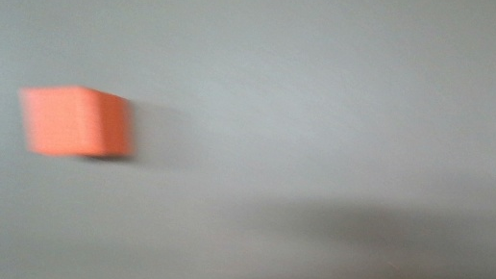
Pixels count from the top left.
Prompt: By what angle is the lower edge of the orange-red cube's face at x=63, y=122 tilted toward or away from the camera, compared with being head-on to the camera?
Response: Toward by 5 degrees.

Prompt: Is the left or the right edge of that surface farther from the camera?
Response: Left.

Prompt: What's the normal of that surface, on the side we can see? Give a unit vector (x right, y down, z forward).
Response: [-0.24, -0.06, -0.97]

